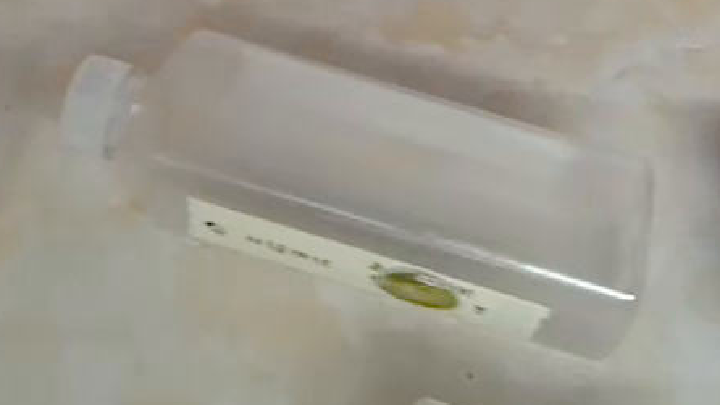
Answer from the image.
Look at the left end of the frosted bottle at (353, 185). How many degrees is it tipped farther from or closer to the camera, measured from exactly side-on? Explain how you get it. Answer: Ends: left (70, 88); right (640, 282)
Axis, right to left (right, down, forward): x=-0.95, y=-0.30, z=0.07
Result: 5 deg farther from the camera.
